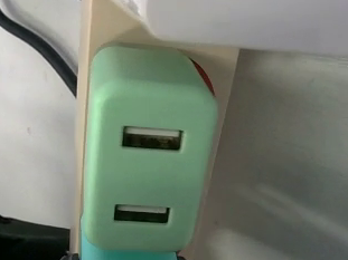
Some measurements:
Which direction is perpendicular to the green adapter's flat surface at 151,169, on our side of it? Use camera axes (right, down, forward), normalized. x=0.11, y=0.35, z=-0.93
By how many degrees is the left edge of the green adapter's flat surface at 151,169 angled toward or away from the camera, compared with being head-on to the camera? Toward by 4°.
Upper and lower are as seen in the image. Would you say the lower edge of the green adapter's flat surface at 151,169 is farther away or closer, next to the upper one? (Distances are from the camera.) Farther away.
